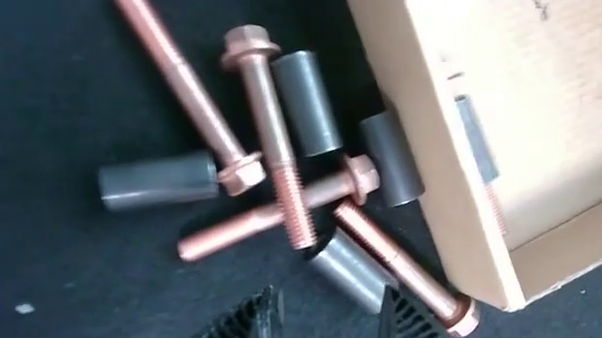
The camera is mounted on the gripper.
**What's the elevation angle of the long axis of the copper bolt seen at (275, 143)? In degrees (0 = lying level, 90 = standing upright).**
1°

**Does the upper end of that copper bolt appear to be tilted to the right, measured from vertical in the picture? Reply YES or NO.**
NO

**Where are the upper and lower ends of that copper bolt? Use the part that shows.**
(242, 26) and (304, 248)

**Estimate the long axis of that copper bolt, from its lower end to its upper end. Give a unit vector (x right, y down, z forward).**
[-0.27, -0.96, 0.00]

